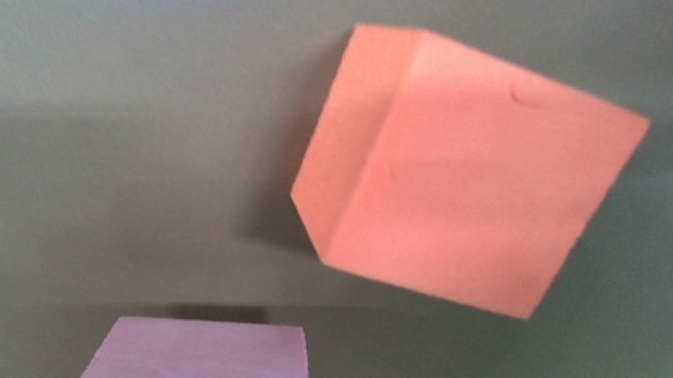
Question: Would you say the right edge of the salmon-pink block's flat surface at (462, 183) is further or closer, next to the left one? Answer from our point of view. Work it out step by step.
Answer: Normal (right, down, forward): (0.23, 0.29, -0.93)
Result: Further.

